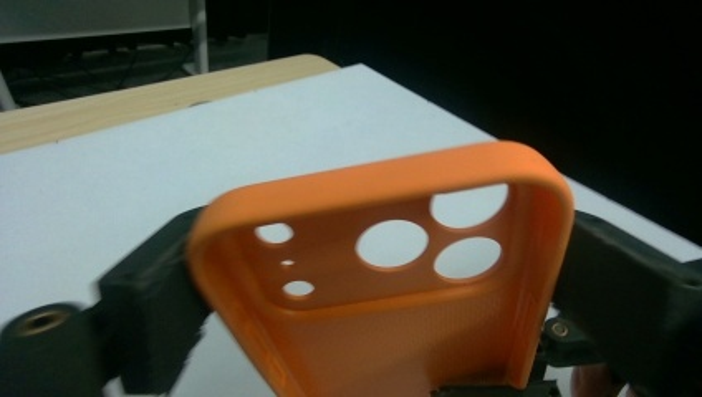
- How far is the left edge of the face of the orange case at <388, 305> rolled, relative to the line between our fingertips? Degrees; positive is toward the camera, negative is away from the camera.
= 3
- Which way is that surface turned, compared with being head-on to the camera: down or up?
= down
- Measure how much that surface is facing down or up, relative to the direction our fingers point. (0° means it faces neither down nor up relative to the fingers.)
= 17 deg down
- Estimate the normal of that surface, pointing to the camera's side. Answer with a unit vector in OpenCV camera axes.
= [0.05, 0.57, -0.82]
